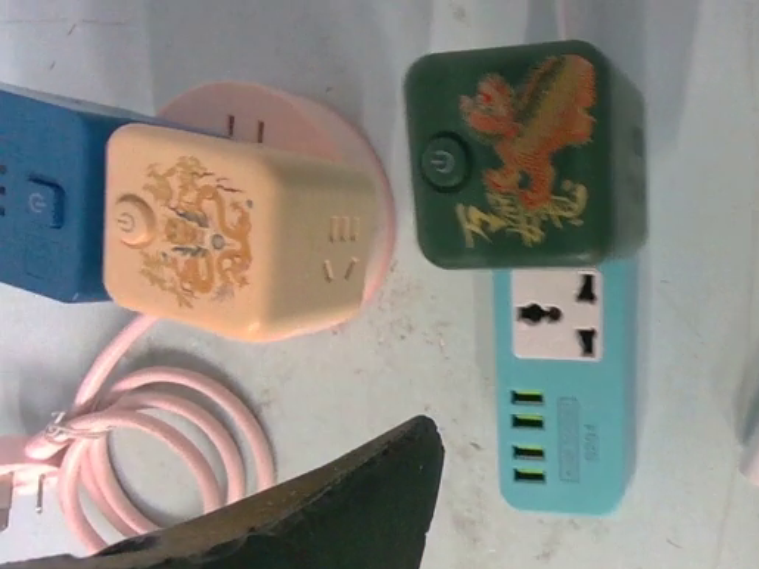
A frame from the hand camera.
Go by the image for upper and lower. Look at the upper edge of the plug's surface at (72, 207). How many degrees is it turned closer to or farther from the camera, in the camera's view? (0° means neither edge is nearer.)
2° closer
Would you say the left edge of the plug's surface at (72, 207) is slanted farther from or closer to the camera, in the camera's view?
farther
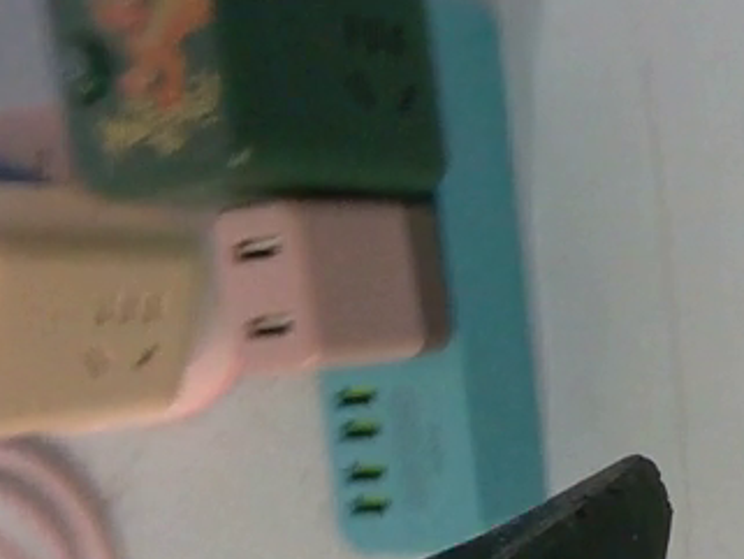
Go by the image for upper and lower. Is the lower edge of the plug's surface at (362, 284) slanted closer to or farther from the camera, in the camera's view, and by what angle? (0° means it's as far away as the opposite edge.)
4° closer
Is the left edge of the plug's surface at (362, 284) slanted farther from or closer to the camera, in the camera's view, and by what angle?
44° closer
